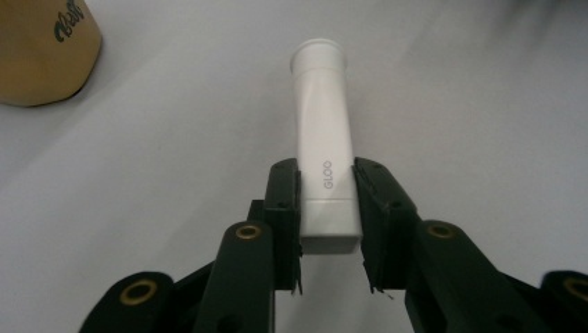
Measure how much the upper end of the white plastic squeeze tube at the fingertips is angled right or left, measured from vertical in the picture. left by 5 deg
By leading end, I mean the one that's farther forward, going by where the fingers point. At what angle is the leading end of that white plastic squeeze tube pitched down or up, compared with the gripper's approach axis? up by 47 deg
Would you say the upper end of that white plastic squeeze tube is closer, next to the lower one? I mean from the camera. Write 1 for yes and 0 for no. 0
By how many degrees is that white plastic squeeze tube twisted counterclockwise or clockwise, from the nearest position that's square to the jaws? counterclockwise by 2 deg
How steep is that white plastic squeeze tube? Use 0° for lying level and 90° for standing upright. 1 deg
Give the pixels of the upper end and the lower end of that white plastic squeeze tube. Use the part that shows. (313, 39) and (331, 253)
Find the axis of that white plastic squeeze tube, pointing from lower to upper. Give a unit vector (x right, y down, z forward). (-0.03, -0.90, 0.44)
